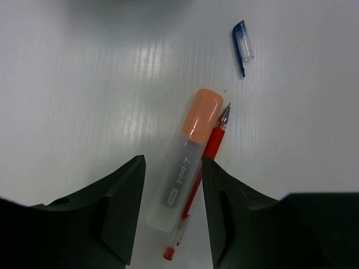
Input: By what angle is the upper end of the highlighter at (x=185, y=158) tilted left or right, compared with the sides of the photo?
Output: 22 deg right
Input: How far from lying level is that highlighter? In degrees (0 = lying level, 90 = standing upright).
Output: 8 deg
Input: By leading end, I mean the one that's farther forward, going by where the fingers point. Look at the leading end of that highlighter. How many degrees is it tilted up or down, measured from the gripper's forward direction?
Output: 42 deg up
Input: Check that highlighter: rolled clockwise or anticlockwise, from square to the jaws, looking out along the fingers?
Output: Clockwise
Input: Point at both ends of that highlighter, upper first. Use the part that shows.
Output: (x=212, y=91) and (x=157, y=228)
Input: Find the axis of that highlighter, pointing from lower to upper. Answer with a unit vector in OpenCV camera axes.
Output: (0.37, -0.93, -0.03)
